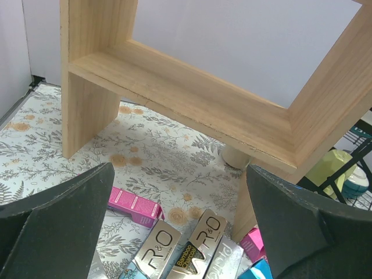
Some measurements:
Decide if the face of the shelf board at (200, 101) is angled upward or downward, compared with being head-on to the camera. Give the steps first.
Normal (right, down, forward): x=0.31, y=-0.73, z=-0.60
Result: up
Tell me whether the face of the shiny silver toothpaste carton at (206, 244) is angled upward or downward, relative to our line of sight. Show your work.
Normal (right, down, forward): x=0.29, y=-0.73, z=-0.62
Result: up
